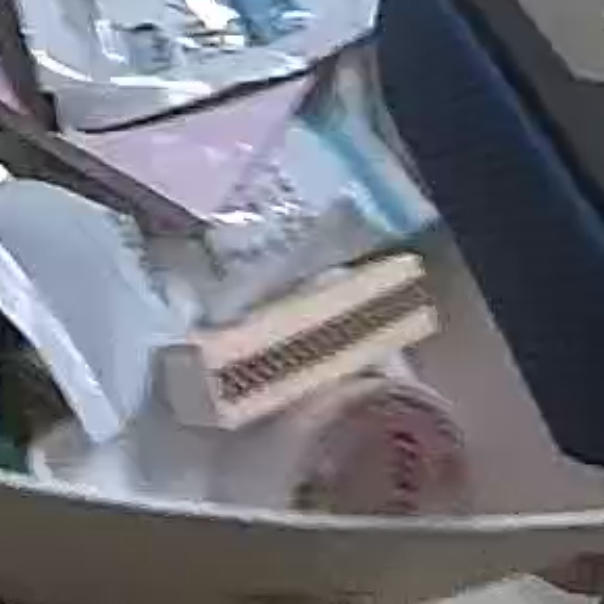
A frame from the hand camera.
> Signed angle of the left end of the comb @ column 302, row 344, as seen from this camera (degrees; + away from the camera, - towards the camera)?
-33
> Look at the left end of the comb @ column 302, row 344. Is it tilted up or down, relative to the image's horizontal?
Down
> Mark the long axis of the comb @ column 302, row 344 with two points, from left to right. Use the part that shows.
column 168, row 408 and column 433, row 275
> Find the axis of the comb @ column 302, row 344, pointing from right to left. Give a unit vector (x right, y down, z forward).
x=-0.76, y=0.36, z=-0.54
